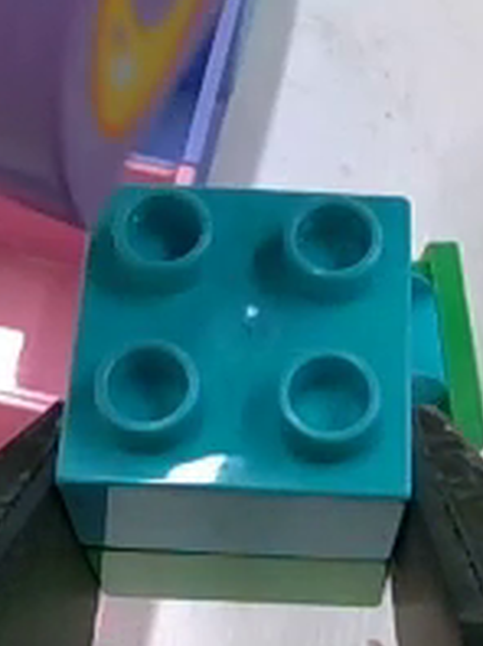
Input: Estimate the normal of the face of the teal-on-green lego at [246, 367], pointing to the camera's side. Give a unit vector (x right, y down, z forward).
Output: [-0.04, -0.38, -0.93]
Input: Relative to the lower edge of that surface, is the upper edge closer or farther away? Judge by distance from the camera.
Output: farther away
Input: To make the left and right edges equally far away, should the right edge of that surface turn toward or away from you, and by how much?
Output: turn it 2° away from me
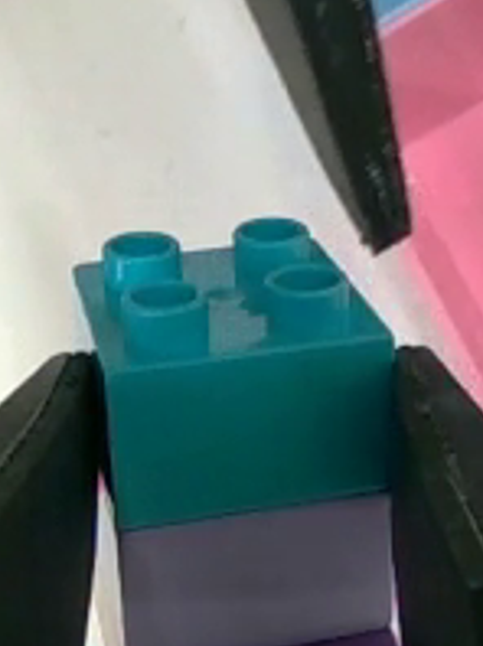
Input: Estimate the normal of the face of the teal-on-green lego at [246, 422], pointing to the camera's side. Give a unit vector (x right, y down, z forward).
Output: [0.20, 0.43, -0.88]
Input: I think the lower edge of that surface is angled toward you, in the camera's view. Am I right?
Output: nope
